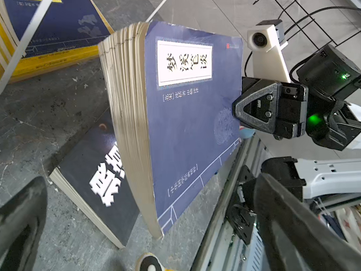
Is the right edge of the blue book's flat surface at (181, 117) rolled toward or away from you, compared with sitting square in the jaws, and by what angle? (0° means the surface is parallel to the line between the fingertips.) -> away by 48 degrees
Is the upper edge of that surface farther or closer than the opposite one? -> closer
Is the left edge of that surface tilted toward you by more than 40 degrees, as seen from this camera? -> yes
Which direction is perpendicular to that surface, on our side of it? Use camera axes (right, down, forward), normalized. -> x=0.82, y=0.21, z=-0.53
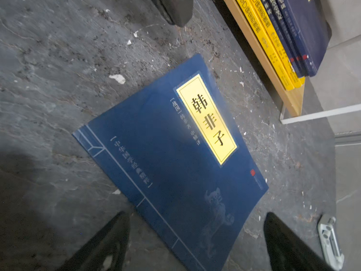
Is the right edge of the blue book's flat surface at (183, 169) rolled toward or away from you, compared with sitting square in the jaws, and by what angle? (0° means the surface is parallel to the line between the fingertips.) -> away by 34 degrees
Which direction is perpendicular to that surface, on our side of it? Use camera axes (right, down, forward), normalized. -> x=0.49, y=-0.04, z=-0.87
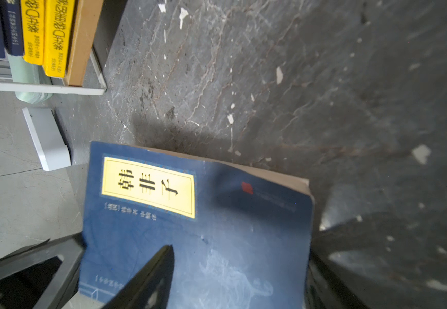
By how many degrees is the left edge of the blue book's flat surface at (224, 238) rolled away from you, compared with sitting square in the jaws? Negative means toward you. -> 29
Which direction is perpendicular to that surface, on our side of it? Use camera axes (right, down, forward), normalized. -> x=-0.54, y=0.12, z=-0.83
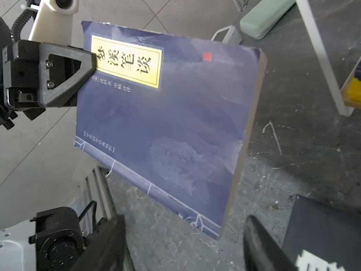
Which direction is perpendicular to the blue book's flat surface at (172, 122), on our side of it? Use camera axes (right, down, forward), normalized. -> x=-0.54, y=0.15, z=-0.83
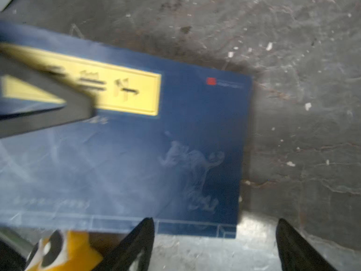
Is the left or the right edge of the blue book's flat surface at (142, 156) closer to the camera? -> right
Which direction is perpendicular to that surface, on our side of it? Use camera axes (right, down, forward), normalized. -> x=-0.10, y=-0.02, z=-0.99
